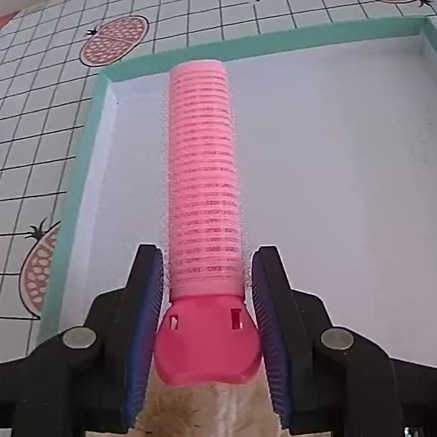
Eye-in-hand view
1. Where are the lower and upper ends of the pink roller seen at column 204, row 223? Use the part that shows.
column 209, row 385 and column 198, row 60
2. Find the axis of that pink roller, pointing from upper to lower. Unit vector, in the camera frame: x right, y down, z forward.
x=0.05, y=0.93, z=-0.37
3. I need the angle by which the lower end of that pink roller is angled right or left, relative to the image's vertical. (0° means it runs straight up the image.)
right by 2°
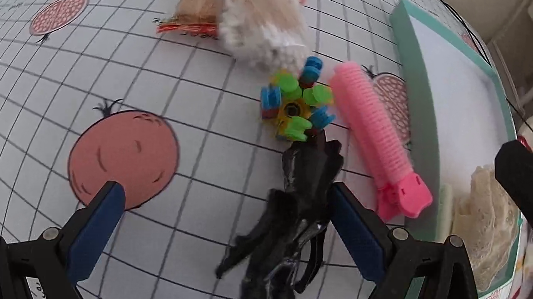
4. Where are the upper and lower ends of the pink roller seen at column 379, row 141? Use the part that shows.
column 339, row 64 and column 408, row 221
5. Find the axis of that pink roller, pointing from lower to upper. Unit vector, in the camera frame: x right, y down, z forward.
x=-0.34, y=-0.91, z=0.22
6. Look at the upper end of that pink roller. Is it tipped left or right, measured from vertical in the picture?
left
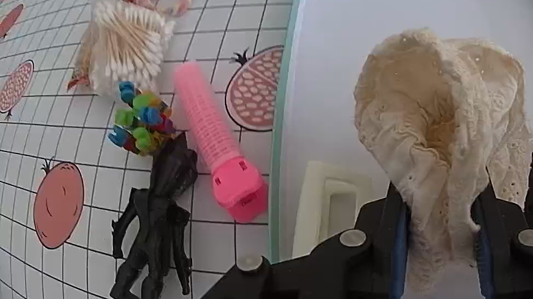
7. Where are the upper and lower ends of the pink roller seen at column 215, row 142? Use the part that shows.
column 183, row 63 and column 255, row 217
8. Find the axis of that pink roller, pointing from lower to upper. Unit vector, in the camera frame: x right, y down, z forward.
x=-0.46, y=-0.73, z=0.51
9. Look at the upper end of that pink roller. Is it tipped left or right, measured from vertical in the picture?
left
